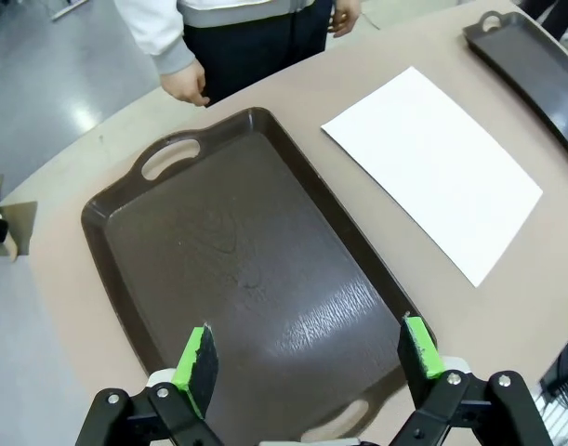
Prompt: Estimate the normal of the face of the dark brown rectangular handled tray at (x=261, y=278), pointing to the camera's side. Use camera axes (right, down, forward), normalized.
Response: x=-0.01, y=-0.33, z=-0.94

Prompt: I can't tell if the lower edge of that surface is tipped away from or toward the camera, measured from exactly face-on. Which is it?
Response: toward the camera

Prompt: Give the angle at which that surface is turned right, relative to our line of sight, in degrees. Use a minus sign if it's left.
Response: -4

